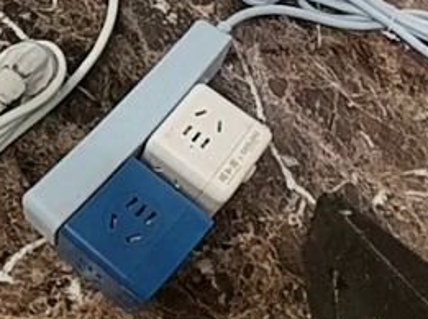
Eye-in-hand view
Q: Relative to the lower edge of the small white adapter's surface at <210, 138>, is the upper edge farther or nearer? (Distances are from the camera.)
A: farther
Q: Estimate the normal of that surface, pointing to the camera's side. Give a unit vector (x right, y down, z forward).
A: x=0.25, y=-0.40, z=-0.88
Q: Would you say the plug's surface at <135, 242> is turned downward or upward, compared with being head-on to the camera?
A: up
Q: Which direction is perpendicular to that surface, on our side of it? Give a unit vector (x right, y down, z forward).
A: x=0.25, y=-0.40, z=-0.88
